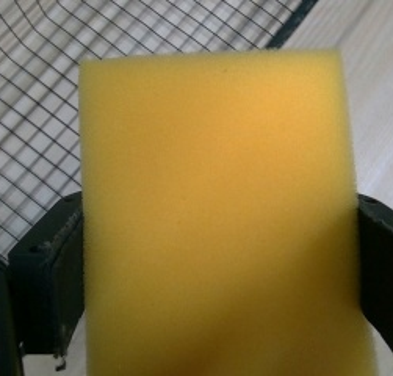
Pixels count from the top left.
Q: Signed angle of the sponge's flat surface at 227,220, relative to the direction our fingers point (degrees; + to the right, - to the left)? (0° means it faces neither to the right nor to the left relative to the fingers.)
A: 3
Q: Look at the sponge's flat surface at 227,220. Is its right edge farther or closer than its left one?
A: Farther
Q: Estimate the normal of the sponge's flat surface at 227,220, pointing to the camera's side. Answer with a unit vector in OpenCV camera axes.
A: (0.08, -0.06, -1.00)
